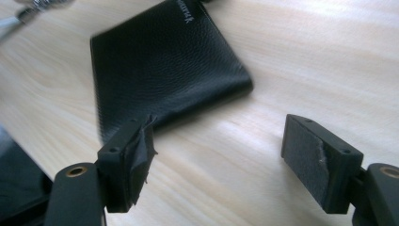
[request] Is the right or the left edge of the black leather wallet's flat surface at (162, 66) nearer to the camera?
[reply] Right
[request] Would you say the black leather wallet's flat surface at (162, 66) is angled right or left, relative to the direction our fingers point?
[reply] Left
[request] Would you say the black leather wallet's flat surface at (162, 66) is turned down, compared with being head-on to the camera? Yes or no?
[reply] No
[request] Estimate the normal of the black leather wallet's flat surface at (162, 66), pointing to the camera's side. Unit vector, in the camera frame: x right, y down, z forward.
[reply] x=-0.29, y=-0.34, z=-0.89
